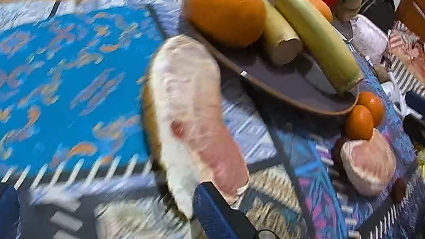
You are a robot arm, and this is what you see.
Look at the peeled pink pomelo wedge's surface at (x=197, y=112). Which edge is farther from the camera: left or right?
right
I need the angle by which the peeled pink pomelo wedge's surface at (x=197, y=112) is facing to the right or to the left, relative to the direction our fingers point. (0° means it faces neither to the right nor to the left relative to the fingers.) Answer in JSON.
{"direction": "right", "degrees": 5}
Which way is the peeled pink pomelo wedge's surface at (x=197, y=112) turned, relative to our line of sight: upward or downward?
up
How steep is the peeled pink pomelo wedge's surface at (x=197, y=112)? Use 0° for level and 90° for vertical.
12 deg
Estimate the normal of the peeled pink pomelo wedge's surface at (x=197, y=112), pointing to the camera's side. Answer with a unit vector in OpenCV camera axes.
[0.45, -0.43, -0.78]
